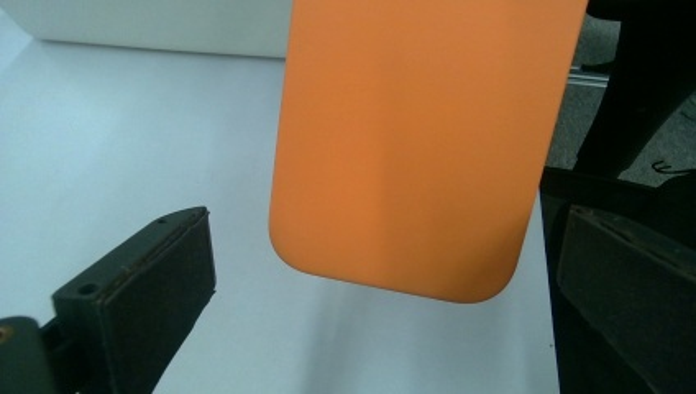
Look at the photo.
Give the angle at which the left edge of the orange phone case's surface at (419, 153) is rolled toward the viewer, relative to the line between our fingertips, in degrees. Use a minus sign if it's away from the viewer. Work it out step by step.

Normal (right, down, forward): x=-0.12, y=0.18, z=-0.98
Line between the fingertips: x=1.00, y=0.00, z=0.00
Result: -7

